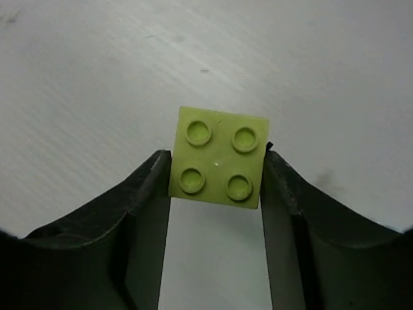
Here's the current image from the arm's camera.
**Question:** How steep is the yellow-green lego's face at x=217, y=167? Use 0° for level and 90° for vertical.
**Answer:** 6 deg

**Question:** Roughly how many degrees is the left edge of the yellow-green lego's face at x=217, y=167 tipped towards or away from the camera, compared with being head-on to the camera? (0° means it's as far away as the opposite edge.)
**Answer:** 2 deg away

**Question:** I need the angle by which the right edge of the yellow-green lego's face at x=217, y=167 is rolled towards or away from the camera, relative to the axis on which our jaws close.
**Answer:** 1 deg towards

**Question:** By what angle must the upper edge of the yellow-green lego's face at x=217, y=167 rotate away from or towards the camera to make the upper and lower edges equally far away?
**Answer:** turn it 8 deg away from the camera

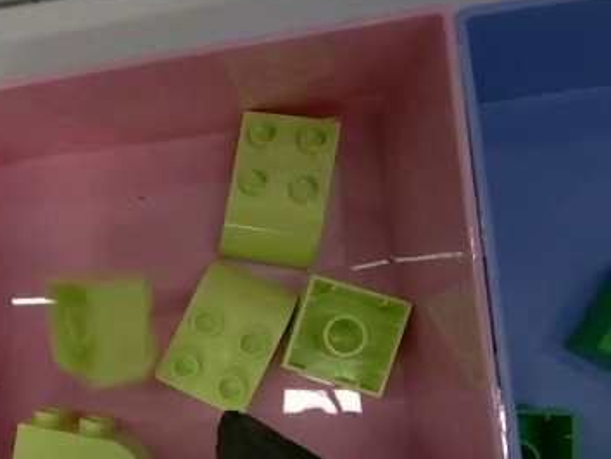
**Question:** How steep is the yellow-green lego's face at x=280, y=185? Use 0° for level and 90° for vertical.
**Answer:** 3 deg

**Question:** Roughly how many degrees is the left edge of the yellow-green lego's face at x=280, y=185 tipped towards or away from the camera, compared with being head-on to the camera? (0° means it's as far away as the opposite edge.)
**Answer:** 7 deg towards

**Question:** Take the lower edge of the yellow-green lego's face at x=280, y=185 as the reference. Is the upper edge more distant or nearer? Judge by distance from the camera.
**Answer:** more distant

